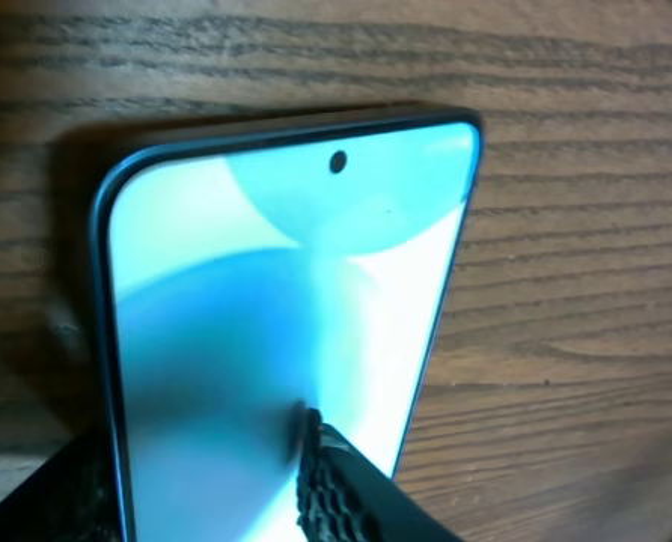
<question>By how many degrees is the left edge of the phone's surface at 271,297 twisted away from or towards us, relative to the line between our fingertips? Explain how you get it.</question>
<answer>Normal (right, down, forward): [0.59, 0.40, -0.71]
Line between the fingertips: [0.97, 0.01, 0.24]
Result: 24 deg towards</answer>
